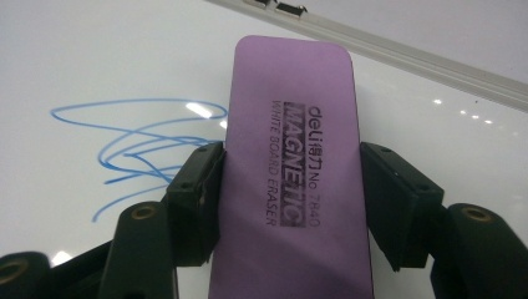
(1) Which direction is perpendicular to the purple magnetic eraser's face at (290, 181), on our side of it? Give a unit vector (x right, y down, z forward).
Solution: (0.02, -0.36, -0.93)
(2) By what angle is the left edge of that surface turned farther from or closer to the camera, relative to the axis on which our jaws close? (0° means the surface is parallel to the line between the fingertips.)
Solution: 0°
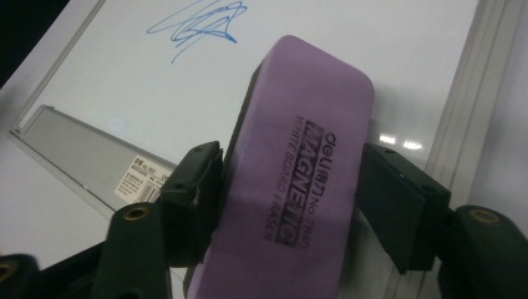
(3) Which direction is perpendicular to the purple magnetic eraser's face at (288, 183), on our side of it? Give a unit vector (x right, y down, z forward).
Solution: (0.24, -0.20, -0.95)
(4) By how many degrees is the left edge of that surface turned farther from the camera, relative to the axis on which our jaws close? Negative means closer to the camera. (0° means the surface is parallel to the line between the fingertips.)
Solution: -14
